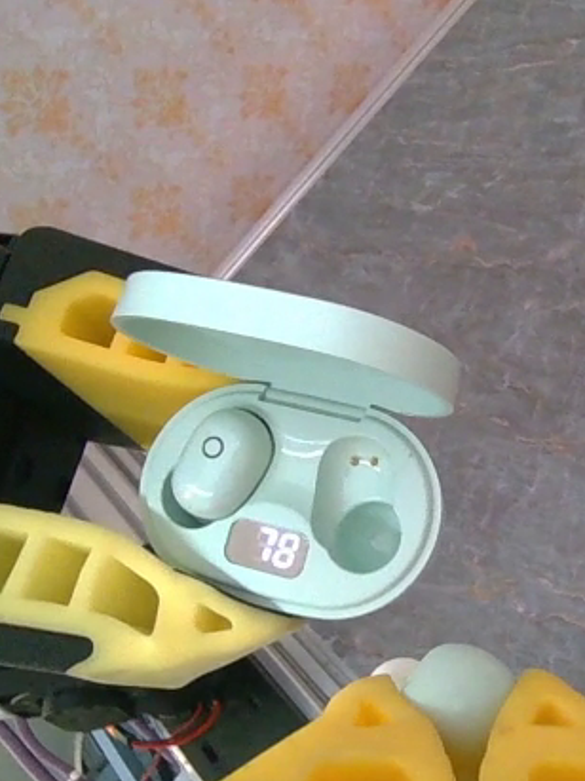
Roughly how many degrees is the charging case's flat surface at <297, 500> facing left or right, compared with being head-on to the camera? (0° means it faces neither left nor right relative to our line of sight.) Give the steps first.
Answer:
Normal (right, down, forward): x=-0.27, y=-0.25, z=-0.93
Result: 16° left.
